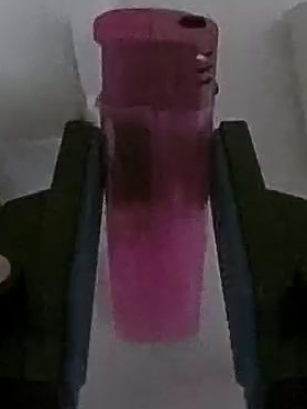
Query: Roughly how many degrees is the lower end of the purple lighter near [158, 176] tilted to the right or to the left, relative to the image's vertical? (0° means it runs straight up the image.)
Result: Left by 1°
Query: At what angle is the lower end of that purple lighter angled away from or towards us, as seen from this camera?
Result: Away by 25°
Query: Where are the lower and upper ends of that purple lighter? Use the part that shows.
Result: [156, 342] and [160, 8]
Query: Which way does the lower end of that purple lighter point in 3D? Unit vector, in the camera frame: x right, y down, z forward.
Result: x=-0.01, y=0.90, z=0.44
